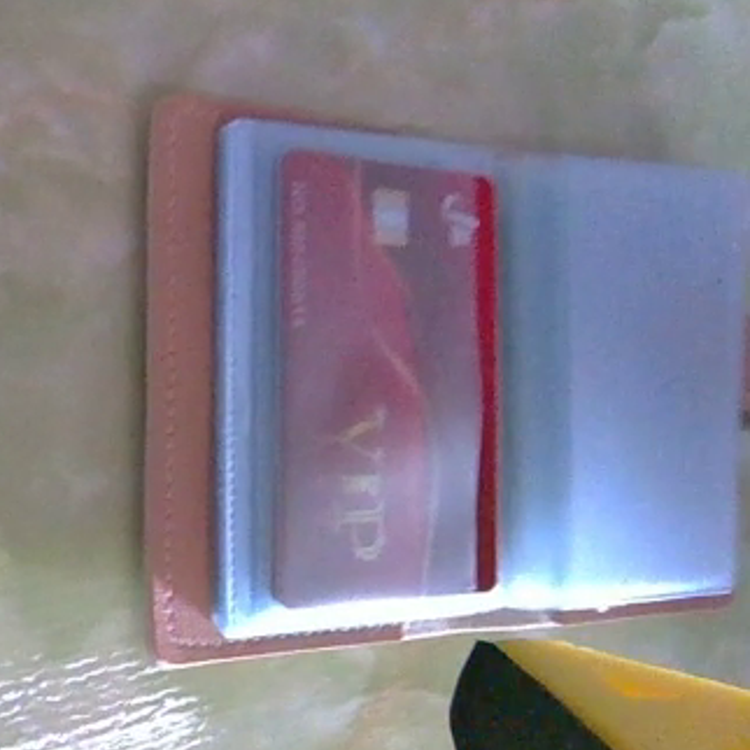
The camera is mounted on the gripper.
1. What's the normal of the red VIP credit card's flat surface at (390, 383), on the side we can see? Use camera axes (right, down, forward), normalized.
(0.66, -0.01, -0.75)
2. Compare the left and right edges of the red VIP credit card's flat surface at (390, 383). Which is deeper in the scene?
right
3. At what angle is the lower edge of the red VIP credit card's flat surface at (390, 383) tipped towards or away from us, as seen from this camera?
towards by 1°
